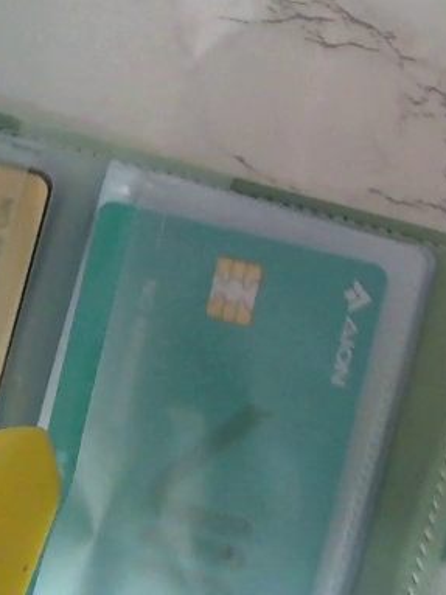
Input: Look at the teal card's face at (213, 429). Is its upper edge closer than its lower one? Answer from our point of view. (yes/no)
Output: Yes
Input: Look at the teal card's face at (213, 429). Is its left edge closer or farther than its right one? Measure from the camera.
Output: Farther
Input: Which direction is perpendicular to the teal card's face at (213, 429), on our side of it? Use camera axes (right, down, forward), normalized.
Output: (-0.18, 0.13, -0.98)
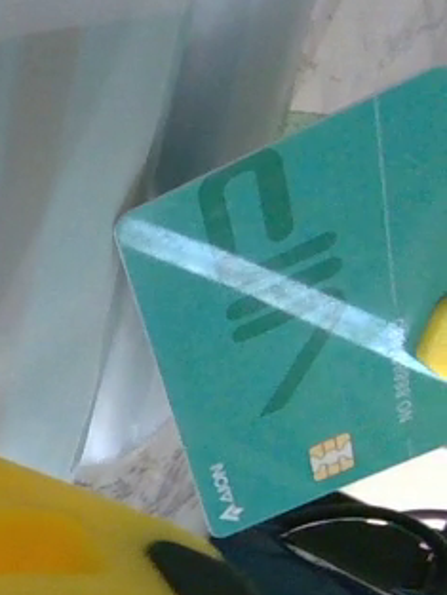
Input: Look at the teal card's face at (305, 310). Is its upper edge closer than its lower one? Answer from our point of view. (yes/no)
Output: Yes
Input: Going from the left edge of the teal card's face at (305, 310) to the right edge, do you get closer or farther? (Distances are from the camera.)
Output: Farther
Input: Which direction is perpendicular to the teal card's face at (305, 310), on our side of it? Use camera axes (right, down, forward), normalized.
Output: (0.47, 0.51, -0.72)
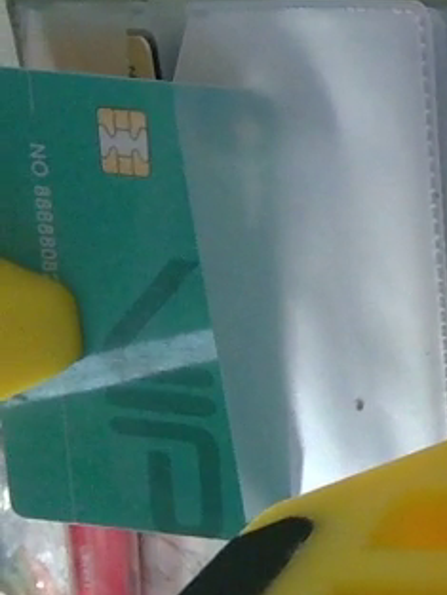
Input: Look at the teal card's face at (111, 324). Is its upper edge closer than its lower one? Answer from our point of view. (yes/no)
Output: Yes
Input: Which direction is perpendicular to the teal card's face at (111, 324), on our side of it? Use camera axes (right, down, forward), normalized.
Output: (-0.52, 0.38, -0.77)
